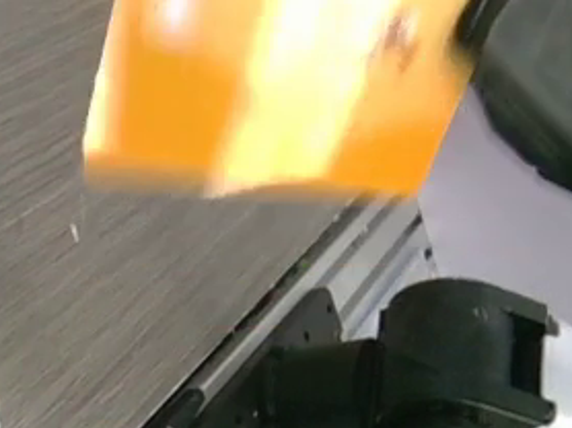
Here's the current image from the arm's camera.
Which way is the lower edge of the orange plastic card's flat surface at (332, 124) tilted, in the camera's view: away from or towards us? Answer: away from us
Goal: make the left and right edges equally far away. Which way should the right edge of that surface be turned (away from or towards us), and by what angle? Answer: turn it towards us by 49 deg
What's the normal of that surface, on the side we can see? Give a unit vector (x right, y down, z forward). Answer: x=0.70, y=0.27, z=-0.66
